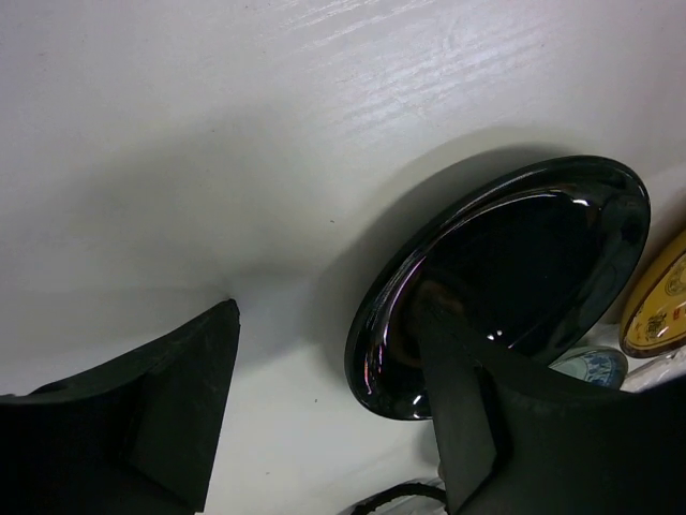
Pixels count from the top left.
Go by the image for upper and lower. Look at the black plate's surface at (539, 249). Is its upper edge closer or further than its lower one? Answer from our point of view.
closer
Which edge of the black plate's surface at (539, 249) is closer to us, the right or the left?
the left edge
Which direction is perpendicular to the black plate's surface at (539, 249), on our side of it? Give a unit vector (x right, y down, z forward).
[0.30, 0.58, -0.76]
